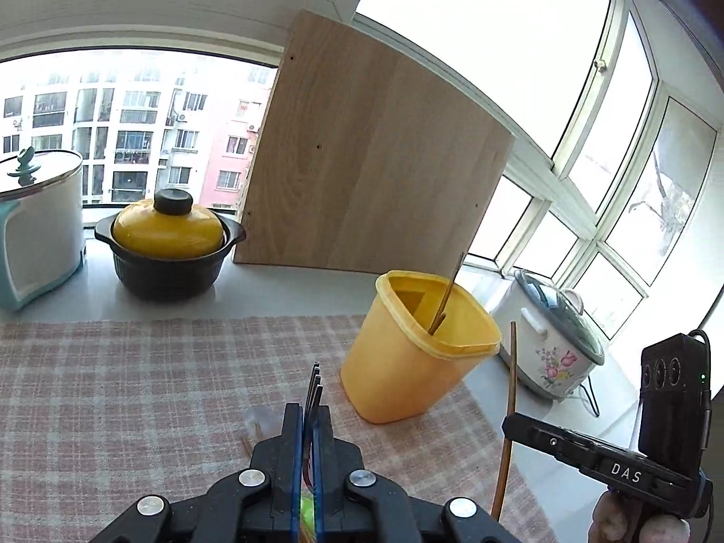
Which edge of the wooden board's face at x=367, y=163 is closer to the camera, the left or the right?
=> Left.
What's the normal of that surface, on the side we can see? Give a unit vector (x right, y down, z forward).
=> x=0.51, y=0.49, z=-0.71
